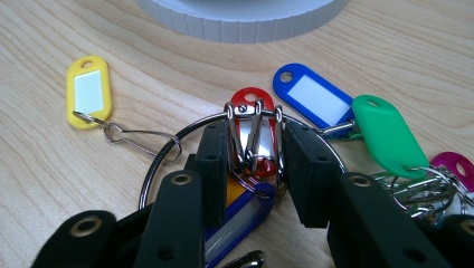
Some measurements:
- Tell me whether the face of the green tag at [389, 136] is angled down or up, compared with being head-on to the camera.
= Up
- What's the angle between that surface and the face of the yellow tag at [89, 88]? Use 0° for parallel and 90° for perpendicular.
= 17°
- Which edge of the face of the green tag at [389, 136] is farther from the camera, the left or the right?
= Right
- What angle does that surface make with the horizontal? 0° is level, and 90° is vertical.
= 18°
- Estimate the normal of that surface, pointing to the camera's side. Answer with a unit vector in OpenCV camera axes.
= [0.14, -0.67, -0.73]
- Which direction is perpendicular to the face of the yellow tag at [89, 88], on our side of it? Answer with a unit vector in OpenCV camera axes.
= [0.01, -0.46, -0.89]
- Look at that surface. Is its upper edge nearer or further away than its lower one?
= Further away
